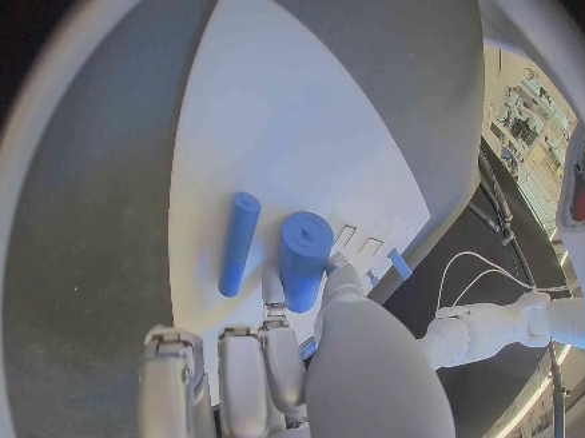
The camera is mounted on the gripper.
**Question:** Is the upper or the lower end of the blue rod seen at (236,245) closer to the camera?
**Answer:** Upper

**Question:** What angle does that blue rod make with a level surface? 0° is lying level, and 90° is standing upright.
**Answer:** 2°

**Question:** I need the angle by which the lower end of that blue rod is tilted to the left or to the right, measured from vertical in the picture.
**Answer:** Left by 11°

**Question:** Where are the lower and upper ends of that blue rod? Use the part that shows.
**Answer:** (228,297) and (248,194)

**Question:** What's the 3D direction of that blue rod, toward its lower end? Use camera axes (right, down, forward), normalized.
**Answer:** [-0.39, 0.83, 0.41]

